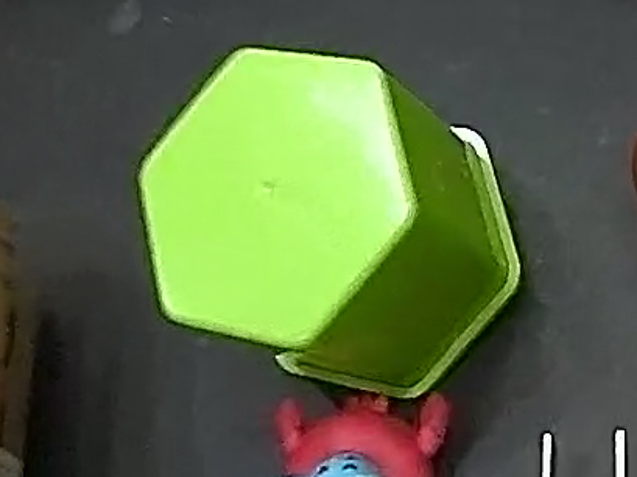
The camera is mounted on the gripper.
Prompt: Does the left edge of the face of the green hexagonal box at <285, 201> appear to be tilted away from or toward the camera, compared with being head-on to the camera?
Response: Away

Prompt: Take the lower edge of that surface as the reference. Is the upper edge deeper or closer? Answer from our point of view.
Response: Deeper

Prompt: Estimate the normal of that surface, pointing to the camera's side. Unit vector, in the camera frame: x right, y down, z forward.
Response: x=-0.41, y=-0.25, z=-0.88

